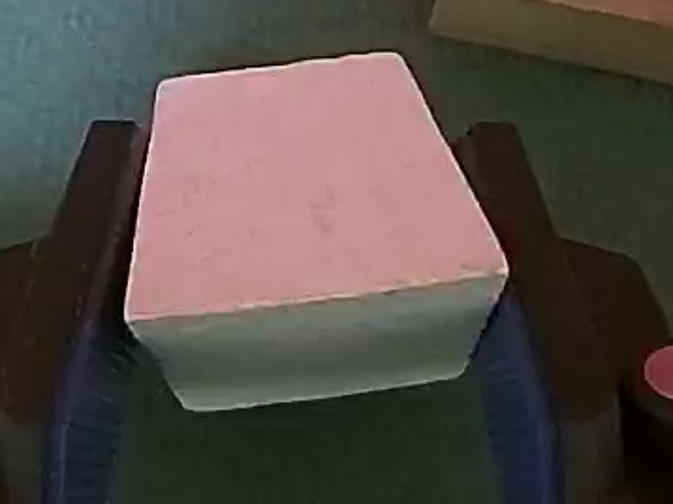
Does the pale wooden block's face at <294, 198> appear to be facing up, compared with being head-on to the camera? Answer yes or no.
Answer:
yes
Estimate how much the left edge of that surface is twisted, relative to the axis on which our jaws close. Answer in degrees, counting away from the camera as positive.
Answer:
4
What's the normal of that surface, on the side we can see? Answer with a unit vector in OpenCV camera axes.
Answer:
(-0.06, -0.80, -0.60)
